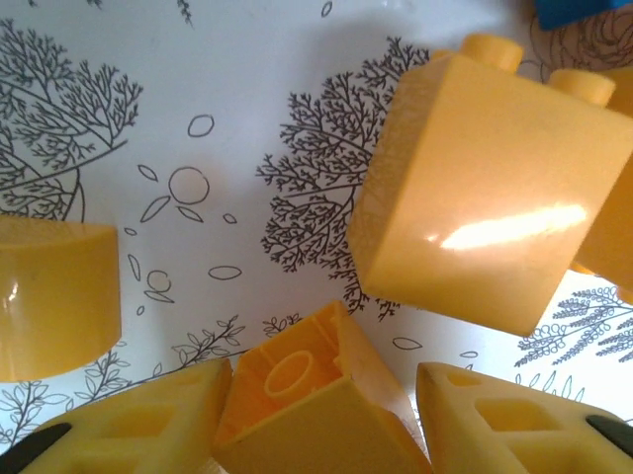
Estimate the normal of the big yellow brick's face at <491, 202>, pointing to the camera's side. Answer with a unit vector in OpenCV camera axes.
(0.01, 0.29, -0.96)
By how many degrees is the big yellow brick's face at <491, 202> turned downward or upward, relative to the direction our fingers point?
9 degrees up
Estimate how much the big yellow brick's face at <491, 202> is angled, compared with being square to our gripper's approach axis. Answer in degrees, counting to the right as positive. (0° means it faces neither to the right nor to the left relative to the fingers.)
1
